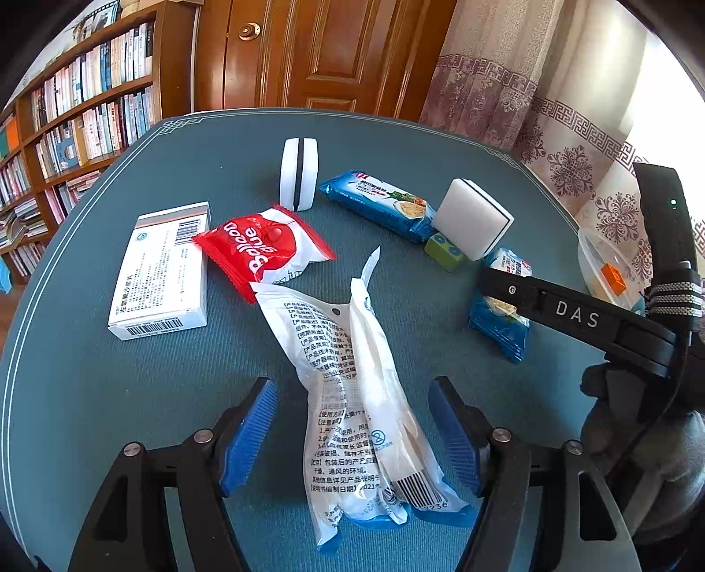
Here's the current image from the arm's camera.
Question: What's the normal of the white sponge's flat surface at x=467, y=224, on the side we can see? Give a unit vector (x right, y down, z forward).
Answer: [-0.77, 0.28, -0.58]

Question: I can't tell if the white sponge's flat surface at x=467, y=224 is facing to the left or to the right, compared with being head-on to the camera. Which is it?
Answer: to the left

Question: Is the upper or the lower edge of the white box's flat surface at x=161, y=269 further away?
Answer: the upper edge

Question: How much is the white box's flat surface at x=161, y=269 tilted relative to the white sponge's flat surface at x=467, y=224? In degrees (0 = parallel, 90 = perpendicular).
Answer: 83 degrees

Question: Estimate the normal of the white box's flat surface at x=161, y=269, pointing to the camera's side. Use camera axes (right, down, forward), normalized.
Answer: [0.19, -0.62, -0.76]

